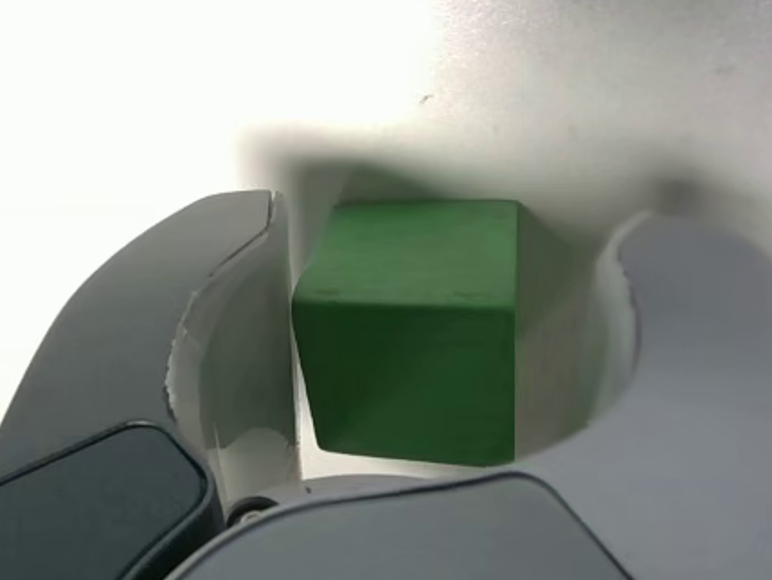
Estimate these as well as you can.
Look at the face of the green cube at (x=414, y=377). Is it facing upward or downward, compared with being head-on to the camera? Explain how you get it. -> Normal (right, down, forward): (-0.11, 0.50, -0.86)
Result: down
